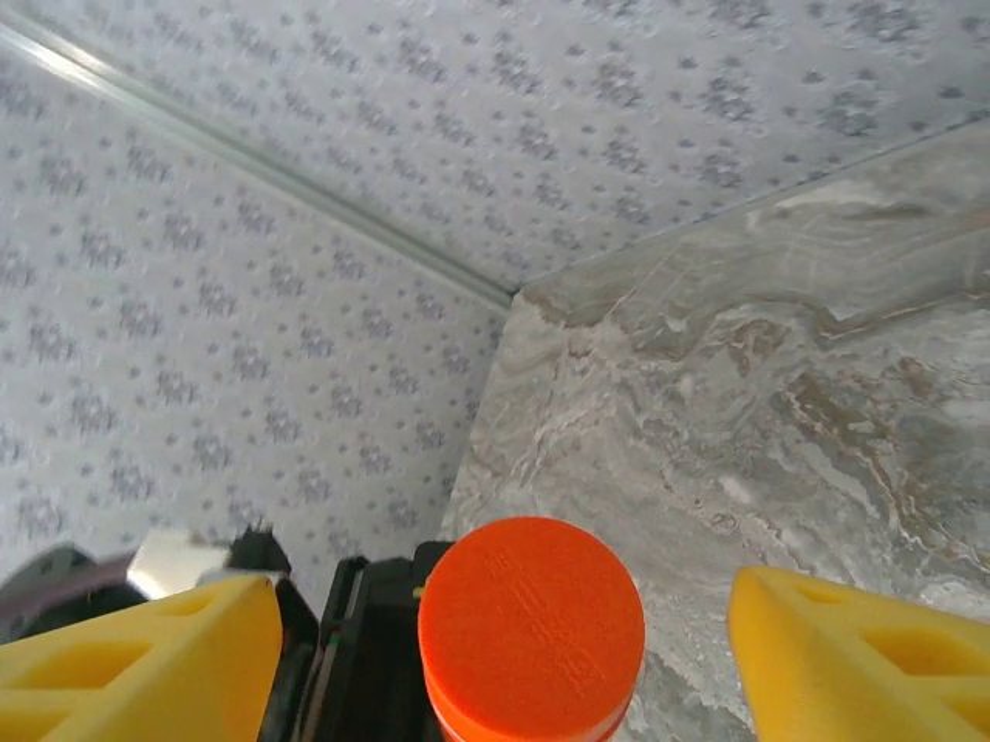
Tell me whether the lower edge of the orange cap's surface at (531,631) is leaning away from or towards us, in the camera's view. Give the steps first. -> Normal (right, down, forward): (-0.03, -0.58, -0.81)
Result: towards
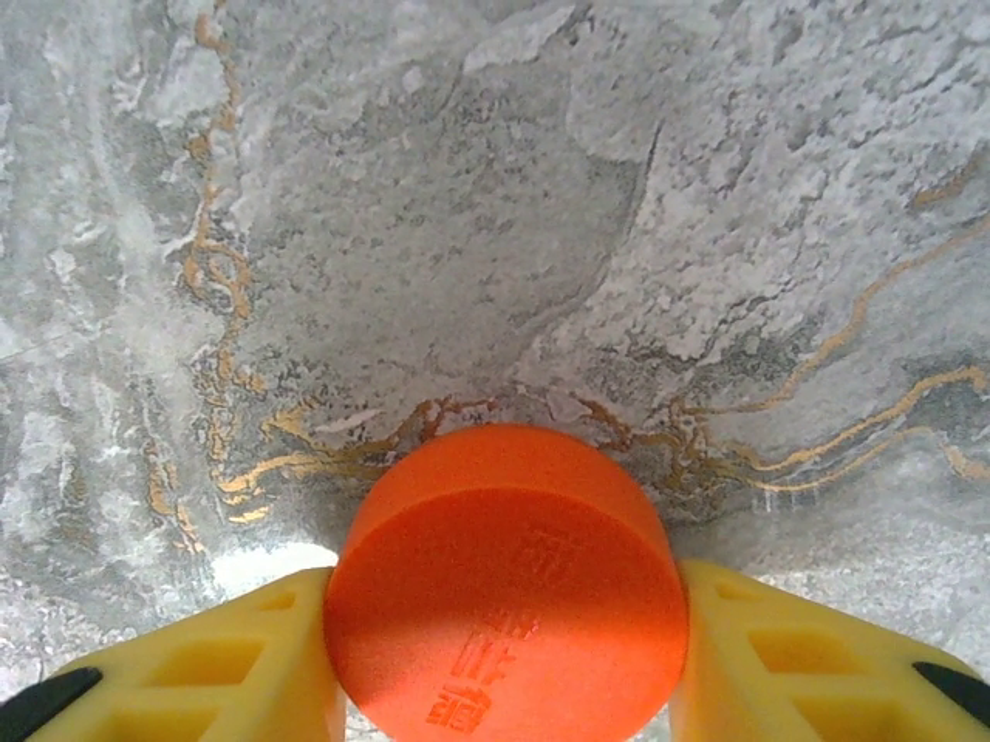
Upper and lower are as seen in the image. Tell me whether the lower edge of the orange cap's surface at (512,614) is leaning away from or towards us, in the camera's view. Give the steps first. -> Normal (right, down, forward): (-0.02, 0.31, -0.95)
Result: away
